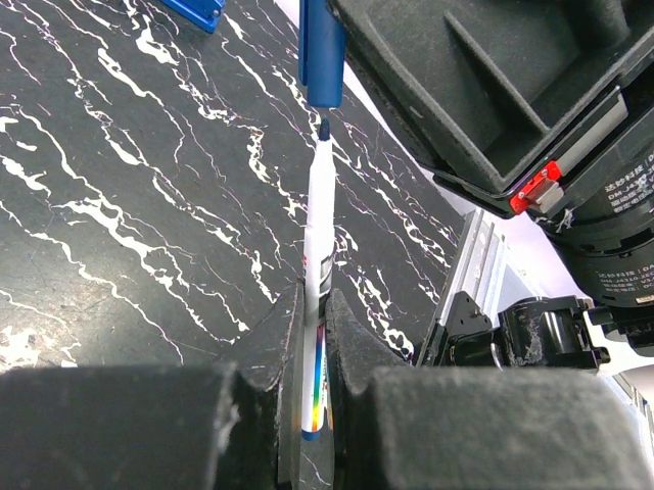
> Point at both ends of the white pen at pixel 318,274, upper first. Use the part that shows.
325,117 and 310,439
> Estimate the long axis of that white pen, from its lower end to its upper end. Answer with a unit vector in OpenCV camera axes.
x=0.05, y=-0.97, z=-0.25
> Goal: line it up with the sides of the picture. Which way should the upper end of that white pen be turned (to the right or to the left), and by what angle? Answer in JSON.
{"turn": "left", "degrees": 3}
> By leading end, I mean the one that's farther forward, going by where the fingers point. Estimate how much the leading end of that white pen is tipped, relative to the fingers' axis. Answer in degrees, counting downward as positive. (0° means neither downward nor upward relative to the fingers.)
-55
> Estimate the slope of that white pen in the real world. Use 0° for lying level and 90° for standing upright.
36 degrees.
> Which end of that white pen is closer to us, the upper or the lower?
Upper.
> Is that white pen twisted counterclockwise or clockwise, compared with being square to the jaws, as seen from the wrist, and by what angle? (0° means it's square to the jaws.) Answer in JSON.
{"direction": "CW", "degrees": 3}
